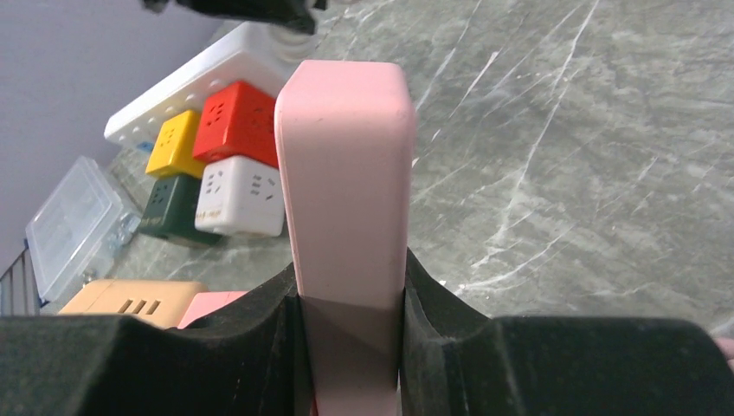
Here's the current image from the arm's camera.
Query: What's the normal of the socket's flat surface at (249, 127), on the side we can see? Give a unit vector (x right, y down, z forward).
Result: x=0.70, y=-0.13, z=-0.70
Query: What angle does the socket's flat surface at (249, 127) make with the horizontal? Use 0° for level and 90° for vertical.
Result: 76 deg
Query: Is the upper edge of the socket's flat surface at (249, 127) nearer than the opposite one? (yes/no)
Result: no
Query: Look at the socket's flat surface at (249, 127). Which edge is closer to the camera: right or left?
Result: left
